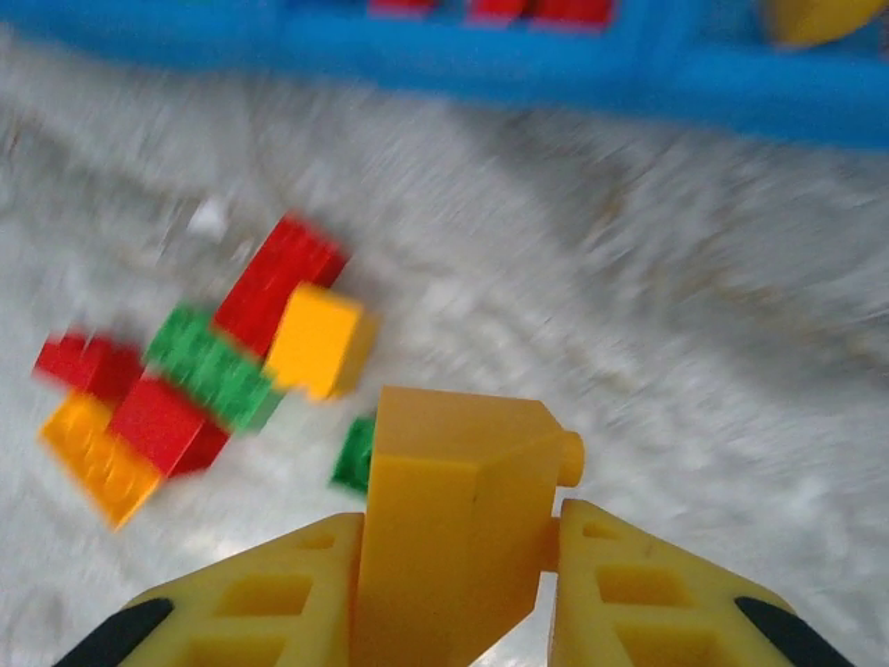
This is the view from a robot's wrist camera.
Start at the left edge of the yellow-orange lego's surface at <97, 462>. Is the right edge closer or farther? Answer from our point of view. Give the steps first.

Normal (right, down, forward): [-0.17, -0.10, -0.98]
Result: Closer

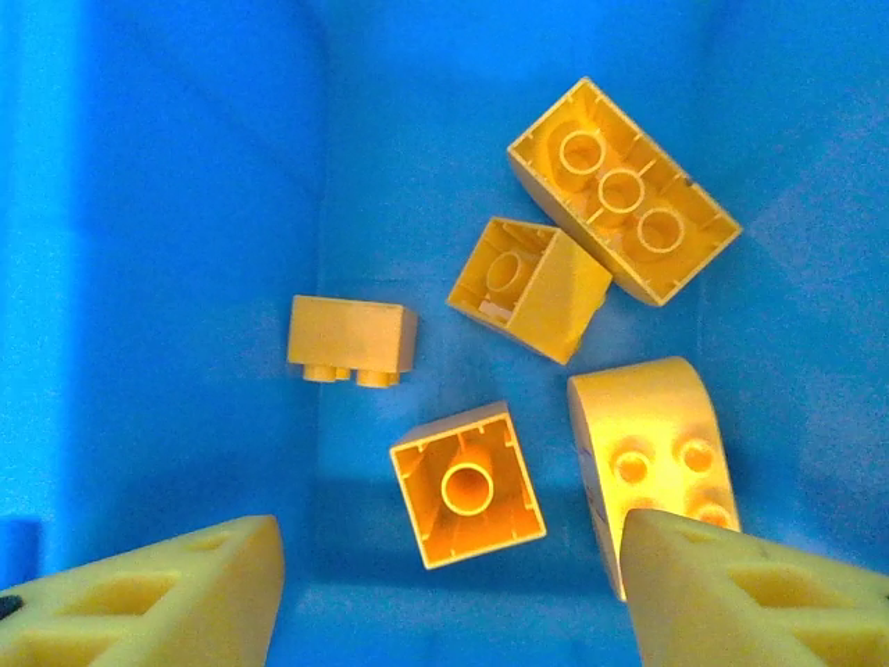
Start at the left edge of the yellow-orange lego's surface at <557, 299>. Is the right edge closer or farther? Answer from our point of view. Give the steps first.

Normal (right, down, forward): [0.40, 0.30, -0.87]
Result: Farther

